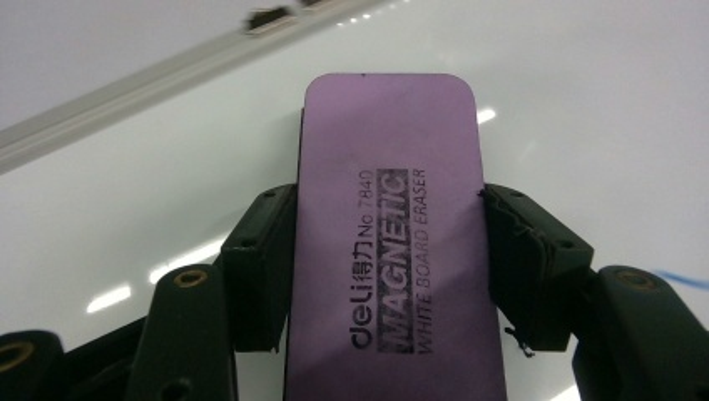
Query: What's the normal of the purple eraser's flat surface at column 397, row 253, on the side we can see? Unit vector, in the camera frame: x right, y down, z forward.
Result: x=-0.01, y=-0.34, z=-0.94
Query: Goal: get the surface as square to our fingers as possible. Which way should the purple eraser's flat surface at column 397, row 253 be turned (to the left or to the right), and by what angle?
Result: 0°.
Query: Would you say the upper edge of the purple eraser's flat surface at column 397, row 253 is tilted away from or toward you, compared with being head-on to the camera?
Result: Away from me.
